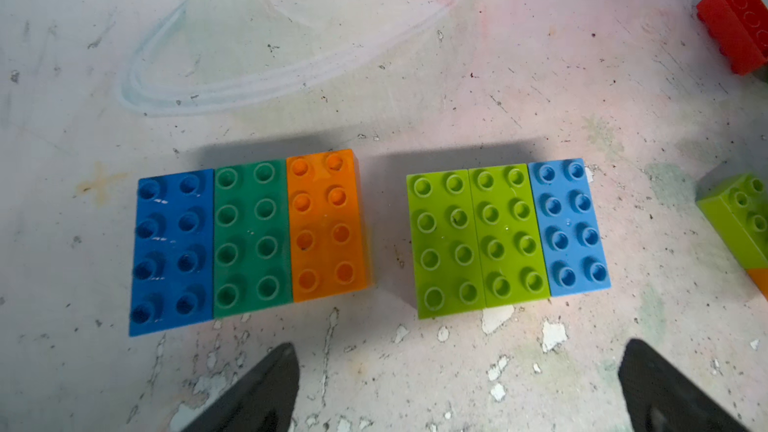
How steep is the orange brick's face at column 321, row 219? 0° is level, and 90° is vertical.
2°.
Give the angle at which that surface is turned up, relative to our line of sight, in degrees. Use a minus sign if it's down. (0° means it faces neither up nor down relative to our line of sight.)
8
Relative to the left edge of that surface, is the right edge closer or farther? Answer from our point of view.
Closer.
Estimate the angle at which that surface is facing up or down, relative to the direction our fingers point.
44° up.
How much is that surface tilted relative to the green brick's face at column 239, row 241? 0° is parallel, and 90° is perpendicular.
2°.
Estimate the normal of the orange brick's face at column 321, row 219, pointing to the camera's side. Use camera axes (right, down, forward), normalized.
x=-0.14, y=-0.13, z=-0.98
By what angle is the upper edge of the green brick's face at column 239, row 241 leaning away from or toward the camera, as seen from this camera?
7° away.
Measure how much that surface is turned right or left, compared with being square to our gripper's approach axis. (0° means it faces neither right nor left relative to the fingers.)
9° right.
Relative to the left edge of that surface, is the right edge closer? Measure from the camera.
Yes.
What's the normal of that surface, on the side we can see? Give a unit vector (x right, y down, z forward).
x=-0.11, y=-0.15, z=-0.98
